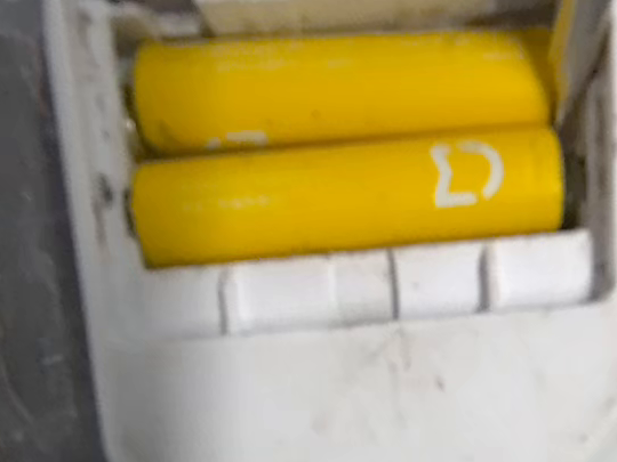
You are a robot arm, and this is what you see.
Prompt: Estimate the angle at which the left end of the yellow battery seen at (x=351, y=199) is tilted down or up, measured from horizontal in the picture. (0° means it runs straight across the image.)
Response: down by 6 deg

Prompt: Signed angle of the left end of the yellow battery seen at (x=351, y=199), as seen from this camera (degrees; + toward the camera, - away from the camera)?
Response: -3

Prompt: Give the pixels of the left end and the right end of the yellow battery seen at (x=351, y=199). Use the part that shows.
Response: (x=133, y=224) and (x=563, y=175)

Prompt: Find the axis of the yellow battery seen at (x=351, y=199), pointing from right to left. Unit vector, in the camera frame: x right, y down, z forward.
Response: (-0.99, 0.12, 0.11)

